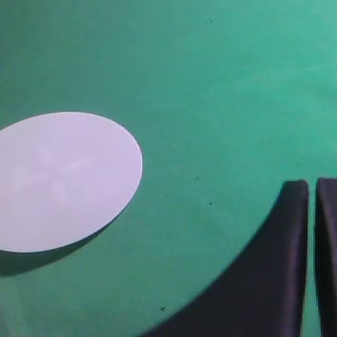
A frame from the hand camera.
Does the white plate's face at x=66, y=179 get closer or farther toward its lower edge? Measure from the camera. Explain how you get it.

Normal (right, down, forward): x=-0.10, y=-0.60, z=-0.80
Result: closer

